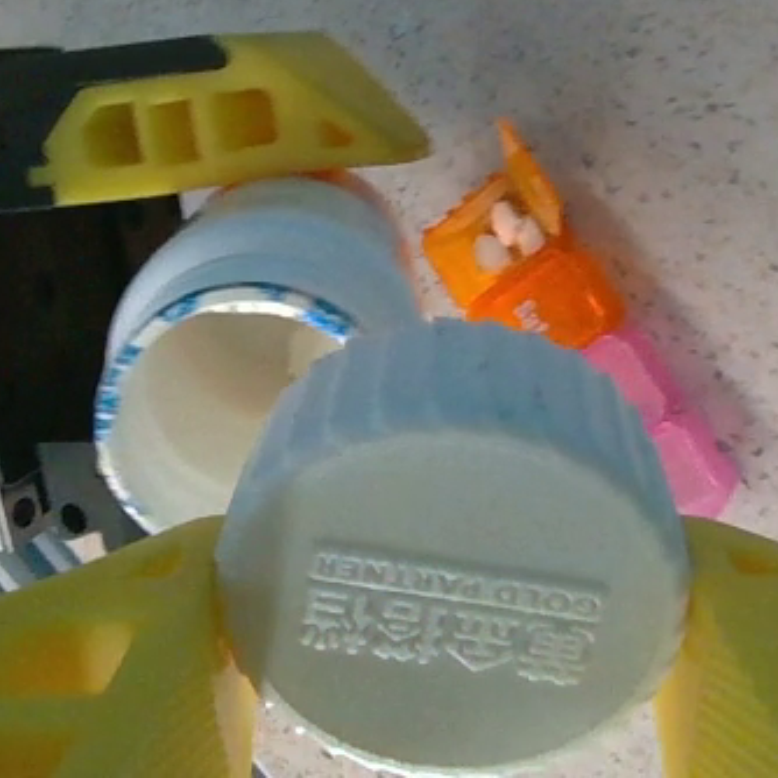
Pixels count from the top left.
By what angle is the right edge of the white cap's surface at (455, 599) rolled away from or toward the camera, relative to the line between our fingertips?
2 degrees toward

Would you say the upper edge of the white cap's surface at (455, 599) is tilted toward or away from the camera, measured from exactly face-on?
toward

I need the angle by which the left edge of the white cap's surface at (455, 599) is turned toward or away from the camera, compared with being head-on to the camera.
2 degrees away

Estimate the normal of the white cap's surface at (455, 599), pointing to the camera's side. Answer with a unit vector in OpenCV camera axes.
(-0.10, 0.47, -0.88)

